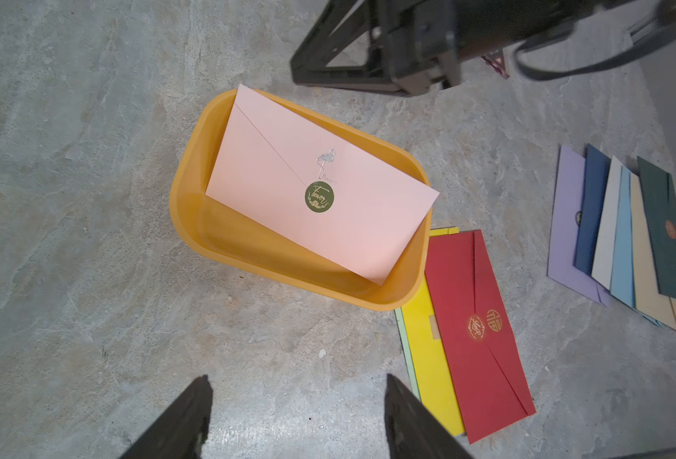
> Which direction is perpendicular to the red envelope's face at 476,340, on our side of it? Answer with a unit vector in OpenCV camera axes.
[0.37, -0.25, -0.89]
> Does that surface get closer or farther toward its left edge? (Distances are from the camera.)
closer
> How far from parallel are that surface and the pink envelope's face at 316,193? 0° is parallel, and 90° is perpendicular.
37°
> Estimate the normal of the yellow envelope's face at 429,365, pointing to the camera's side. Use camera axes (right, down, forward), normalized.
[0.35, -0.23, -0.91]
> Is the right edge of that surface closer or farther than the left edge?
farther
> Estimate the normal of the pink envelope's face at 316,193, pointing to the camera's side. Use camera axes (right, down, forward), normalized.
[0.05, 0.29, -0.96]
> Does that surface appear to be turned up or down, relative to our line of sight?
down
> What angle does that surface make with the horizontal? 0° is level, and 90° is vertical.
35°
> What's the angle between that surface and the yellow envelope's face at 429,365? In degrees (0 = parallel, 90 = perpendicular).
35°
